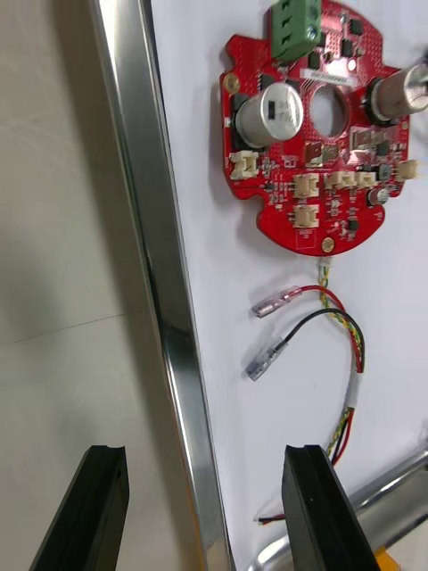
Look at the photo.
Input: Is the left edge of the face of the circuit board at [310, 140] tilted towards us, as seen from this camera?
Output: yes
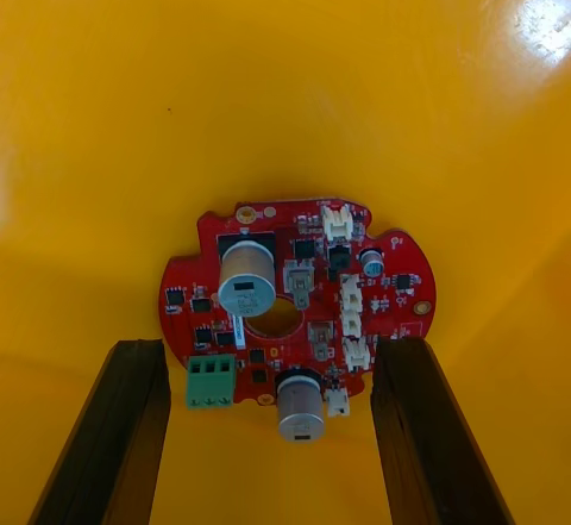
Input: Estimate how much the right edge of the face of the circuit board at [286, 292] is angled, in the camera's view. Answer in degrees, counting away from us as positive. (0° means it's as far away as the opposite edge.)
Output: 5
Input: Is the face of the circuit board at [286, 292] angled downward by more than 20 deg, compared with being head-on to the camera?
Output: yes
